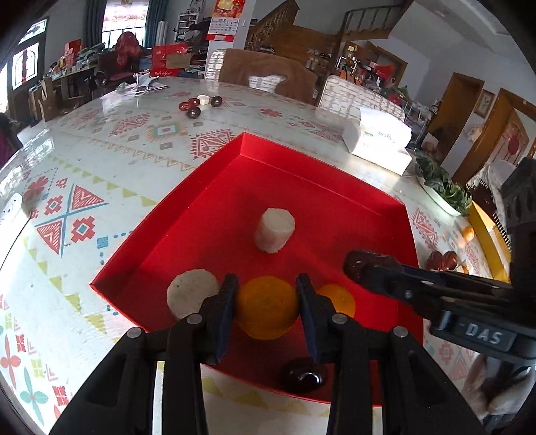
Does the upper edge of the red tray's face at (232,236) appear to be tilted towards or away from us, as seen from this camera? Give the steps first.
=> Normal (right, down, forward): (0.23, -0.66, -0.72)
Result: Away.
